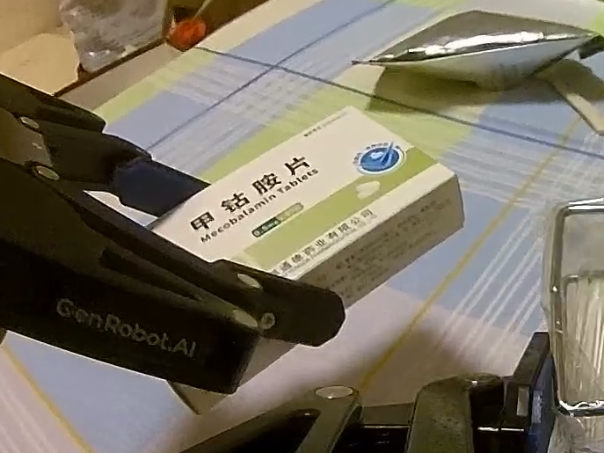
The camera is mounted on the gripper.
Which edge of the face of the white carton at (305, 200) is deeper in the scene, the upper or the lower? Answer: the upper edge
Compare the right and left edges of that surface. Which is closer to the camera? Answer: the right edge
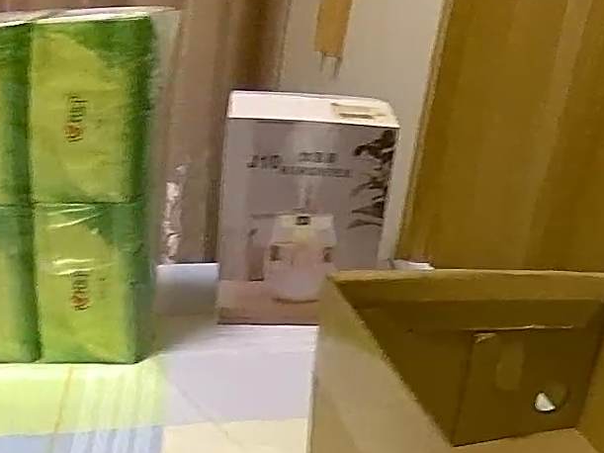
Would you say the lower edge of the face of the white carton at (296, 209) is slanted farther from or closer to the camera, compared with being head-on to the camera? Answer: farther from the camera
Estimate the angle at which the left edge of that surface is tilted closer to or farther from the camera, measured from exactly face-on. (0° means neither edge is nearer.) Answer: 4° closer to the camera
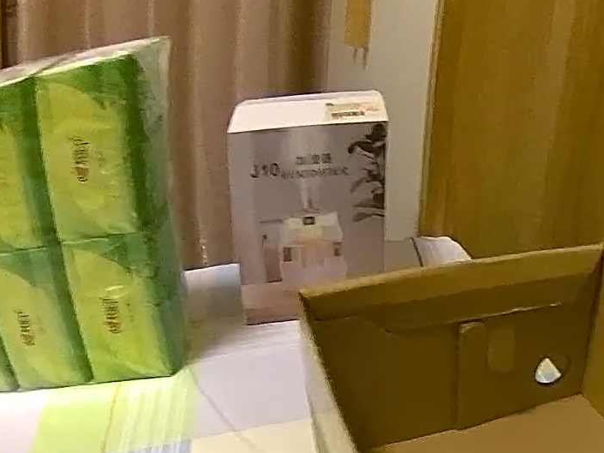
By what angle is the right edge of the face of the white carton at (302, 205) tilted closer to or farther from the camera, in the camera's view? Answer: 1° closer to the camera
